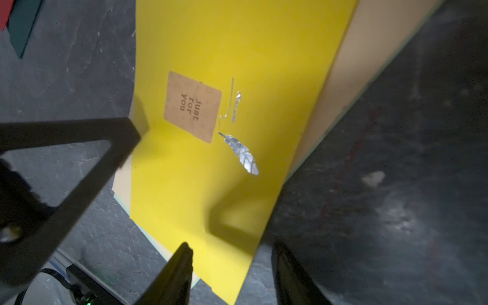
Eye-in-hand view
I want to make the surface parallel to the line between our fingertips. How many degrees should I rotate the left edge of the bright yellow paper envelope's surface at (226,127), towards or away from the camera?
Turn it 26 degrees towards the camera.
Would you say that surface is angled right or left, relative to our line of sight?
Left.
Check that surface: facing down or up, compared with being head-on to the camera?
Down.
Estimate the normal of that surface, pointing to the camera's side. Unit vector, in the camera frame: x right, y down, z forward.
[-0.40, 0.25, -0.88]
